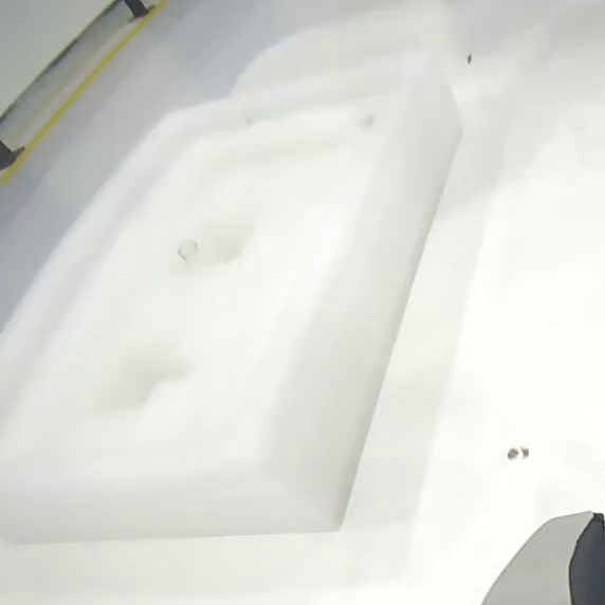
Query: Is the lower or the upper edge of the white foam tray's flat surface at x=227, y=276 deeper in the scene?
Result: Upper
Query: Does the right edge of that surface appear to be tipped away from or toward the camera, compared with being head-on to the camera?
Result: Toward
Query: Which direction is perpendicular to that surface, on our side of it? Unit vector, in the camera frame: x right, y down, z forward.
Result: x=-0.55, y=-0.70, z=-0.45
